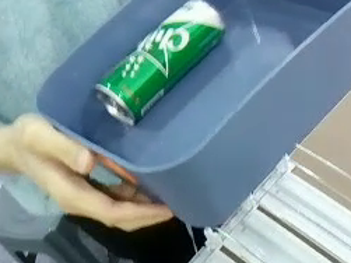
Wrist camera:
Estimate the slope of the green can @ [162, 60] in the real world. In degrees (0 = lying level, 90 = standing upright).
1°.
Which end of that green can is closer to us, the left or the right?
Left.
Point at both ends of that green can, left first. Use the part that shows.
[108, 111] and [218, 12]
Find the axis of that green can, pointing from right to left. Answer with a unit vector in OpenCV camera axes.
(-0.67, 0.69, -0.27)
